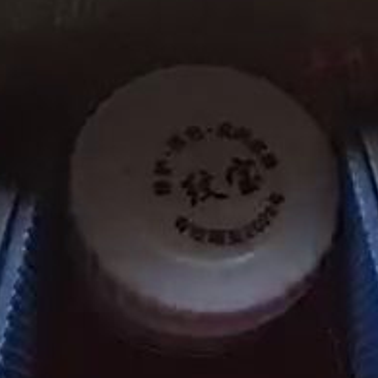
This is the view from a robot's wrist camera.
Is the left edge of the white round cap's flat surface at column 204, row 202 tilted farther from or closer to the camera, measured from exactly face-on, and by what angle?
6° closer
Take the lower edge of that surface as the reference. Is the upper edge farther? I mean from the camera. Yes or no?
yes
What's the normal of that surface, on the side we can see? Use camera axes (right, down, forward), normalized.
(0.08, -0.27, -0.96)
